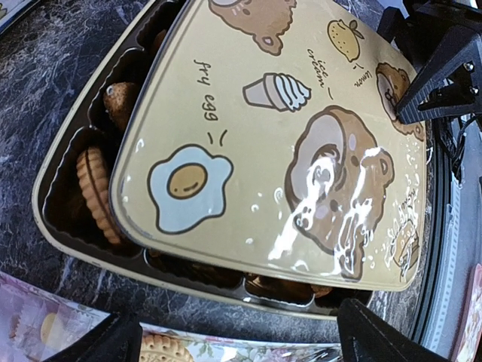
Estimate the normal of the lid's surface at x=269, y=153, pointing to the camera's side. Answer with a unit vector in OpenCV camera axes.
[0.43, -0.15, -0.89]
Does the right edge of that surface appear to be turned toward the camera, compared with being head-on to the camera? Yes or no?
No
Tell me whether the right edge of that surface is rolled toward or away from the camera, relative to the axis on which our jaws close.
Away from the camera
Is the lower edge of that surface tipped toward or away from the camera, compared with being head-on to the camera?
Toward the camera
